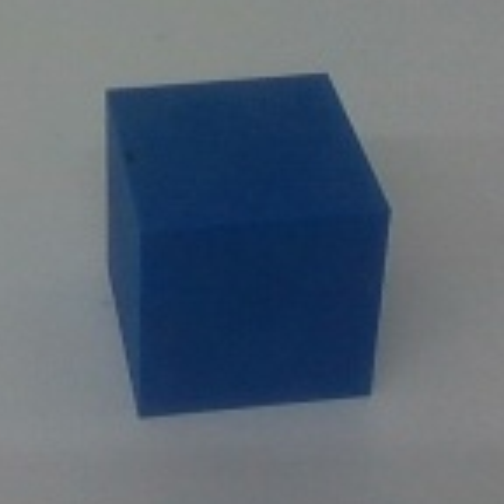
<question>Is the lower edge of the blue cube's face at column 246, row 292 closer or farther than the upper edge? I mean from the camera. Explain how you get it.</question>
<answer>Normal (right, down, forward): [0.19, 0.67, -0.72]
Result: Farther.</answer>
